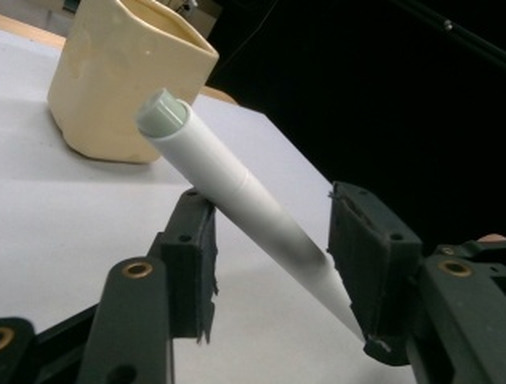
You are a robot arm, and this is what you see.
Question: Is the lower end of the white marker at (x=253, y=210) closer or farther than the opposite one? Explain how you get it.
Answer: Ends: lower (x=366, y=326); upper (x=146, y=101)
Axis, upper to lower (right, down, forward): x=0.61, y=0.65, z=0.44
Result: Farther.

